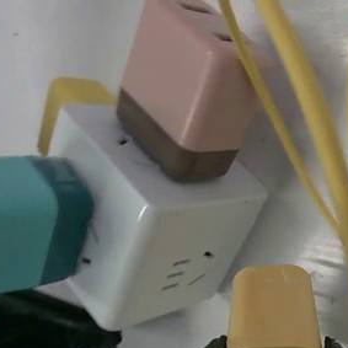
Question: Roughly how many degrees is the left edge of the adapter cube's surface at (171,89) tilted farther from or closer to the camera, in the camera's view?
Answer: Farther from the camera by 50 deg

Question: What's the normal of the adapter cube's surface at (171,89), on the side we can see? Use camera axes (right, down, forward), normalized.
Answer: x=-0.76, y=0.05, z=-0.65

